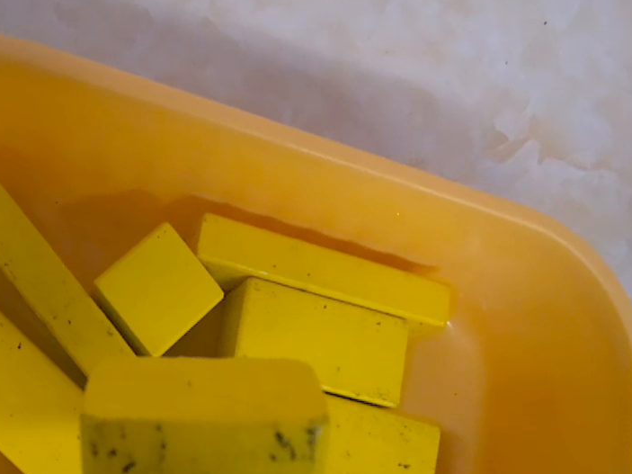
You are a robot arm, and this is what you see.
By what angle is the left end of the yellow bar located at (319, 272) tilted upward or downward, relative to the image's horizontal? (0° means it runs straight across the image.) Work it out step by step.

Ends: left (198, 239); right (451, 307)
Result: 15 degrees up

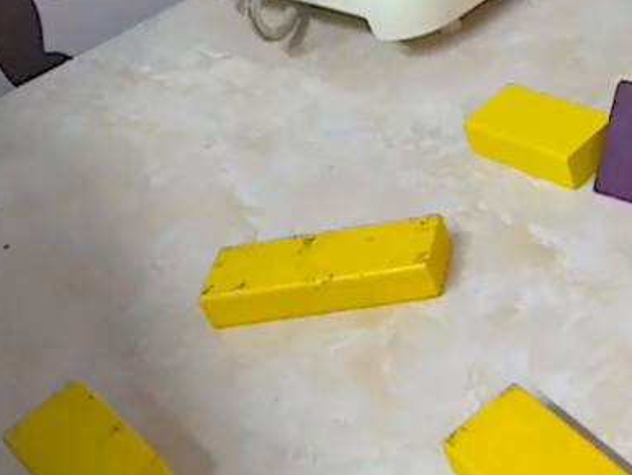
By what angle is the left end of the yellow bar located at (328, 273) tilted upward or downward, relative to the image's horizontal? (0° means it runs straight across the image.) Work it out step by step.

Ends: left (198, 289); right (452, 257)
Result: 7 degrees down

